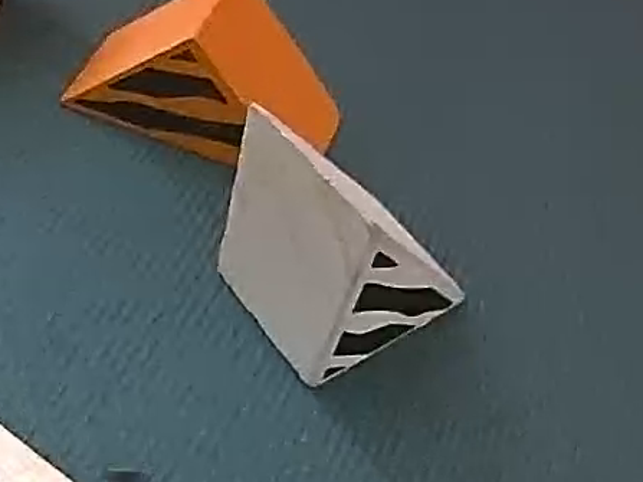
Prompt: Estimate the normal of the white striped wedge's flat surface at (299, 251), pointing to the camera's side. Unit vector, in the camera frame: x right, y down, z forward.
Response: (-0.73, 0.32, -0.61)

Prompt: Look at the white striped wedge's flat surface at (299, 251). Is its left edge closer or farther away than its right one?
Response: farther away

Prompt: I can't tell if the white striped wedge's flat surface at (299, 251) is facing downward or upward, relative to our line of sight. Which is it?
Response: down

